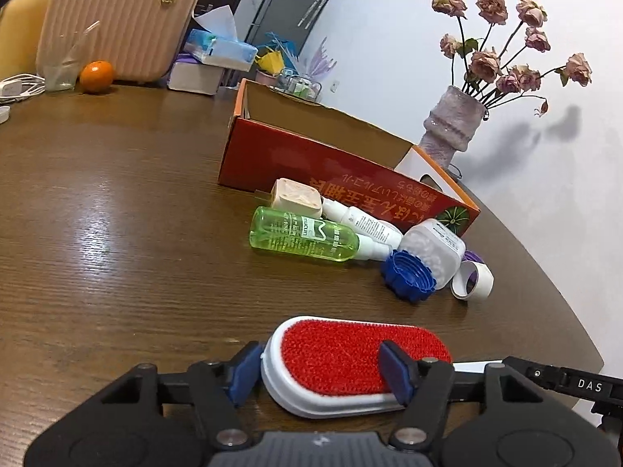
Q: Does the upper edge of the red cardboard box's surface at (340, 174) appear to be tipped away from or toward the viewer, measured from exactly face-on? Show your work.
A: Normal (right, down, forward): [0.16, 0.65, -0.75]
Result: toward
